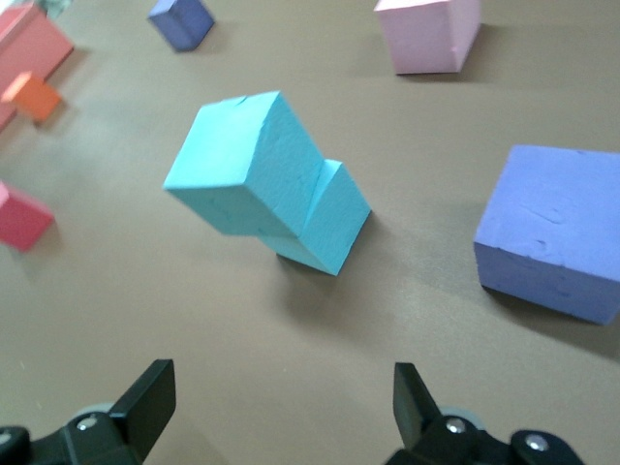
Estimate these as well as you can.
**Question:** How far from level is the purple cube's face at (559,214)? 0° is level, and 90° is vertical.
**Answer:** 0°

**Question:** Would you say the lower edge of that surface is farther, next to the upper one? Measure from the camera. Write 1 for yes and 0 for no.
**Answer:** 0

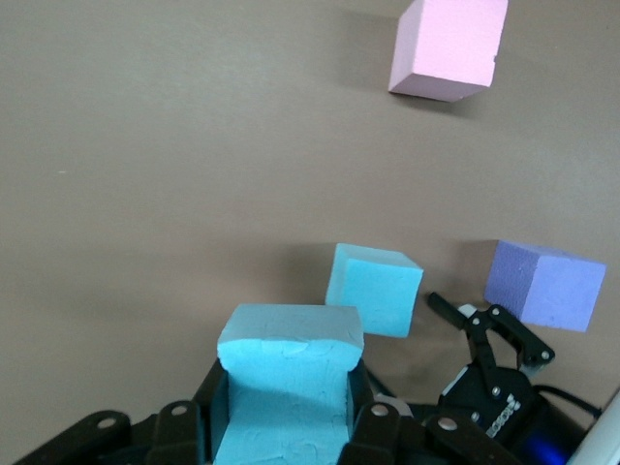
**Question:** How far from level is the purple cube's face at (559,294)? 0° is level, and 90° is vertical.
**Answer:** 1°

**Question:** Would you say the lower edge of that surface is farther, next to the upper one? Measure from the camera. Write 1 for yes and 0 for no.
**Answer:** 1

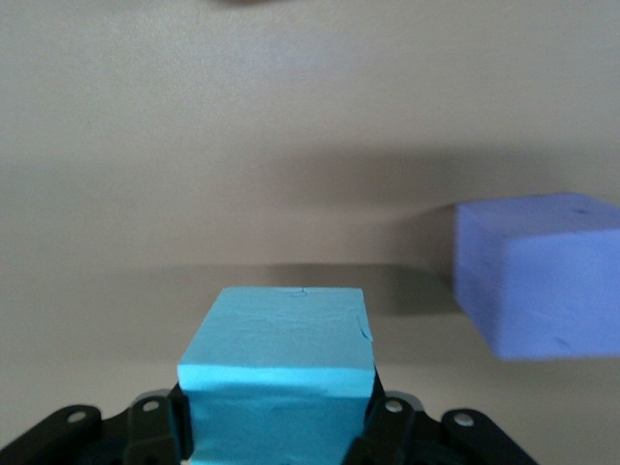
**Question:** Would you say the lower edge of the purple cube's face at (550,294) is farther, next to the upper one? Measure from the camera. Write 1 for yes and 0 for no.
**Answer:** 1

